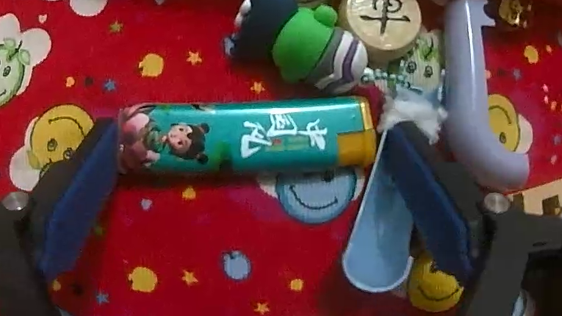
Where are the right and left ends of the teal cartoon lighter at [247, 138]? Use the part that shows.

[375, 129] and [119, 139]

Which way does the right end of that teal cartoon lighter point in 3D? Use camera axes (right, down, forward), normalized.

x=0.99, y=-0.06, z=0.10

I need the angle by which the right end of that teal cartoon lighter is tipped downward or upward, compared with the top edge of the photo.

up by 2°

